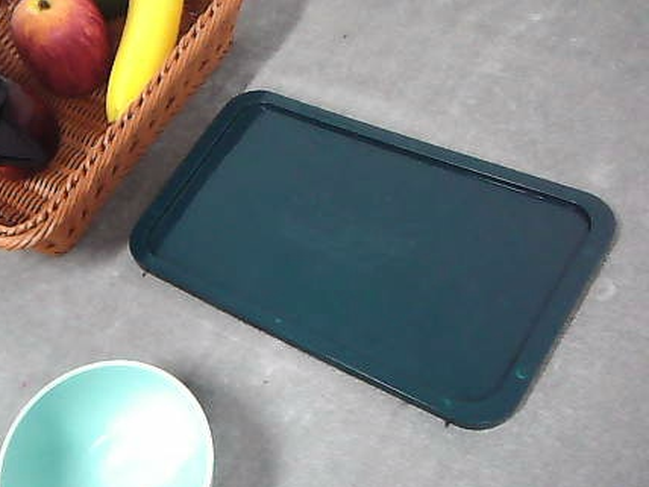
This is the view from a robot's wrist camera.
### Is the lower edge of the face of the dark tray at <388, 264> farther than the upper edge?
no

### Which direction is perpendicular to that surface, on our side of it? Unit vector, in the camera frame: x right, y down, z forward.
[-0.07, -0.56, -0.82]

